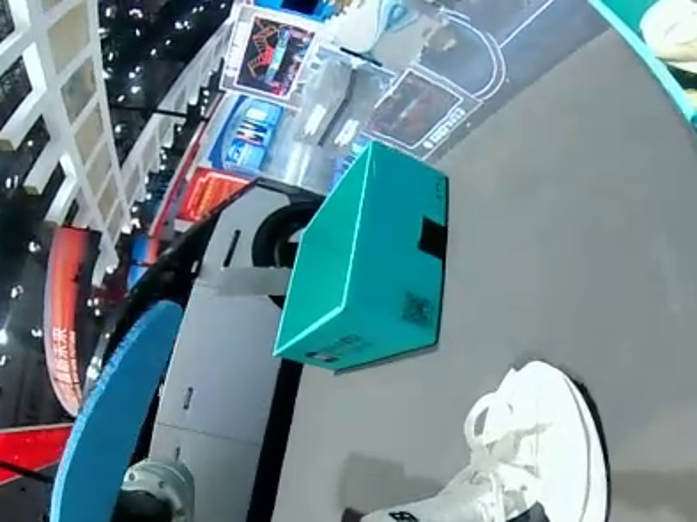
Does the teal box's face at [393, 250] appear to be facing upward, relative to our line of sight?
Yes.
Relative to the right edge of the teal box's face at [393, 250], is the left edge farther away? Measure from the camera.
No.
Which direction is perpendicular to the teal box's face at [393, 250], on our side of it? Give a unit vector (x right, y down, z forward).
x=0.41, y=-0.37, z=-0.83
